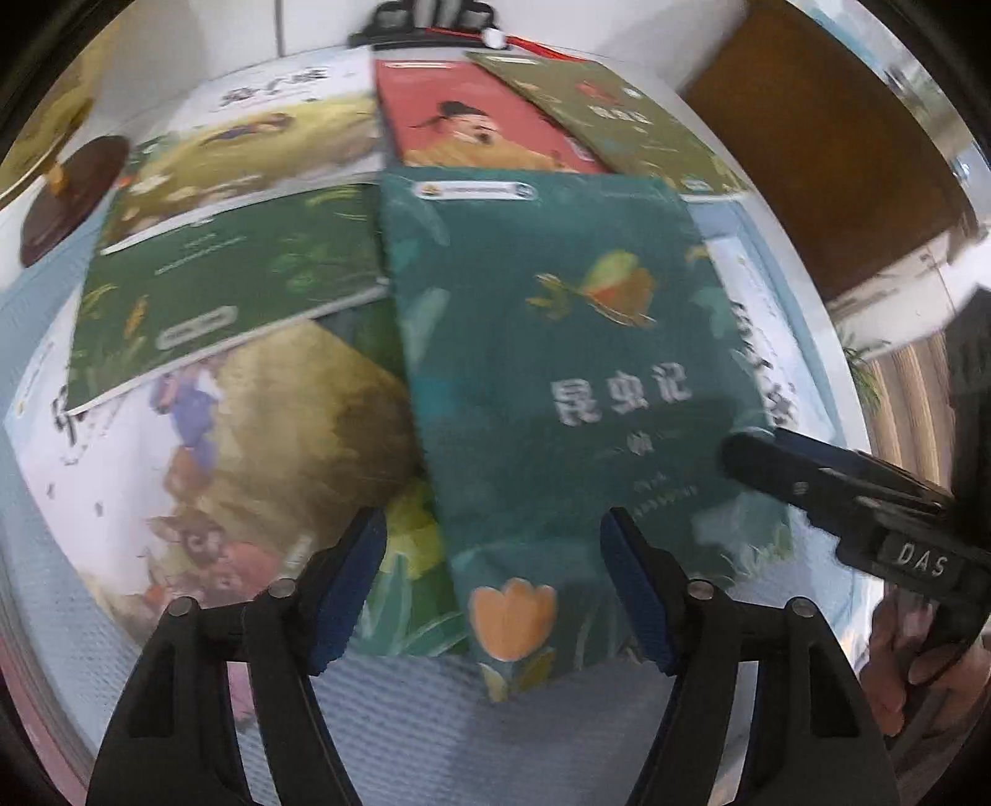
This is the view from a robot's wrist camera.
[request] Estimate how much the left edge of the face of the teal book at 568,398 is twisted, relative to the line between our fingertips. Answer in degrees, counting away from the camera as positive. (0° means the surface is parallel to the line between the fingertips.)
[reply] -10
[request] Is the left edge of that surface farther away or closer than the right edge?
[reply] Closer.
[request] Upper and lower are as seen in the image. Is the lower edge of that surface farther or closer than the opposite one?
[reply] Closer.
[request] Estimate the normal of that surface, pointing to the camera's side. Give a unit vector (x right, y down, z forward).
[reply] (0.21, -0.24, -0.95)
